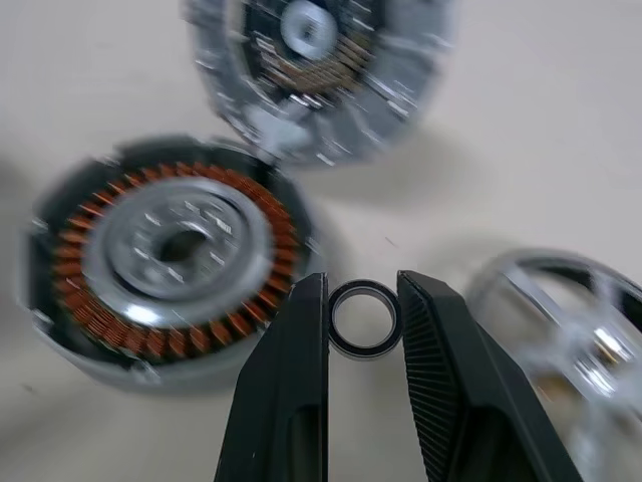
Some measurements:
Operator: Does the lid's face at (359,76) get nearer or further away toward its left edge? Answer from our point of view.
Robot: Further away.
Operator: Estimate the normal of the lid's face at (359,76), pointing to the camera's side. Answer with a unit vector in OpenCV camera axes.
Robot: (-0.40, 0.21, -0.89)
